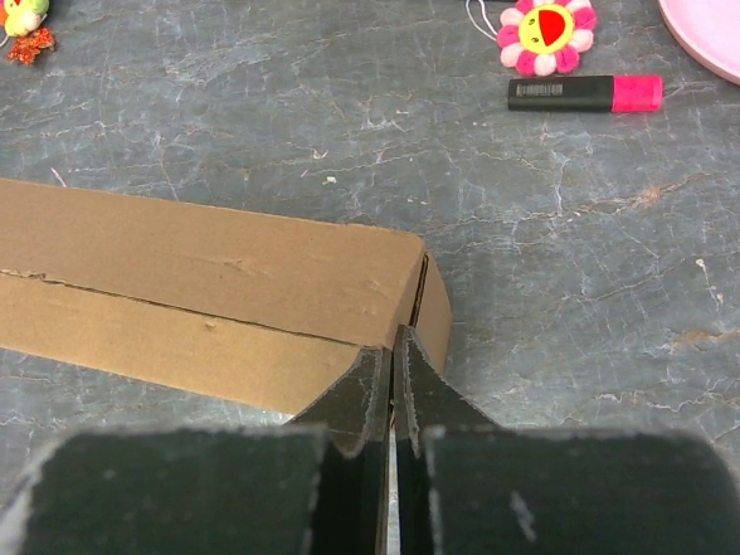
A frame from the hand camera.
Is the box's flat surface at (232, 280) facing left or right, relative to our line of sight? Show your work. Normal (right, down, forward): x=-0.12, y=-0.67, z=-0.73
Result: left
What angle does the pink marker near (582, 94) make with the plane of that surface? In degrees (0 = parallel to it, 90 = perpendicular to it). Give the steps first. Ends: right (663, 92); left (507, 97)
Axis, left to right (right, down, forward): x=0.96, y=0.04, z=-0.29
Other normal: x=-0.12, y=-0.67, z=-0.73
Result: 4°
